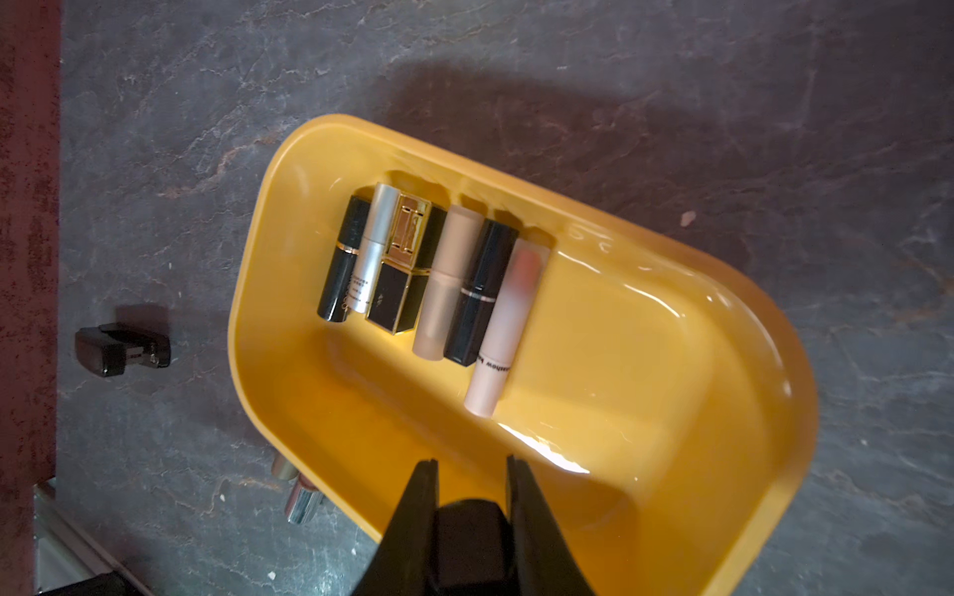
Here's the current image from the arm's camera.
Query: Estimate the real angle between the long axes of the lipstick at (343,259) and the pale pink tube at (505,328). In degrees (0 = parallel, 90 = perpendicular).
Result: 5°
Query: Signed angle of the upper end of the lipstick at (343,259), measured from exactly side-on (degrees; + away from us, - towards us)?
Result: -13
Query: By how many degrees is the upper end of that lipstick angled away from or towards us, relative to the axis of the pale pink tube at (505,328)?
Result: 5° towards
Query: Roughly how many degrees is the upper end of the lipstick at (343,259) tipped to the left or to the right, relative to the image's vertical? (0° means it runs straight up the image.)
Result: 16° right
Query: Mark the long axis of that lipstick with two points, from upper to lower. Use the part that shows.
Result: (360,197) and (326,320)
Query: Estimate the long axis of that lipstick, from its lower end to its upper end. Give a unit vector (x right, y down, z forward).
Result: (0.36, -0.91, -0.20)
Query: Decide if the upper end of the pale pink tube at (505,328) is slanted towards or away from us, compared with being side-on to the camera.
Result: towards
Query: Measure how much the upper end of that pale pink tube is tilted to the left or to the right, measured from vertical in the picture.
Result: 19° right
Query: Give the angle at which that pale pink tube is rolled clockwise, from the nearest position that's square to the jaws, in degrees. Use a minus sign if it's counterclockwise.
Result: 20
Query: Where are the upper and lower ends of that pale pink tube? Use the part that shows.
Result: (534,243) and (476,415)
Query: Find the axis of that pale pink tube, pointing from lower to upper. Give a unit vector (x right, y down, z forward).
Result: (0.33, -0.94, -0.12)
